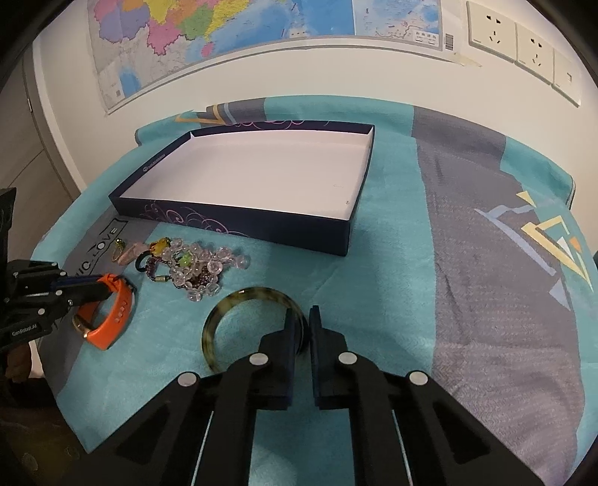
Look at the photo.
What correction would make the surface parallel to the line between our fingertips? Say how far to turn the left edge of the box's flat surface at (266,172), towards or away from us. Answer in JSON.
{"turn": "towards", "degrees": 6}

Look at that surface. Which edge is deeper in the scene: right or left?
The left edge

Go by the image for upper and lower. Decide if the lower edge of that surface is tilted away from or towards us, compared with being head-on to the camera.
Towards

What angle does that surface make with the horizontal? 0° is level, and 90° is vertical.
1 deg

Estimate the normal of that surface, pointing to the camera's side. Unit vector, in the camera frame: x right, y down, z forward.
[-0.11, -0.65, -0.75]

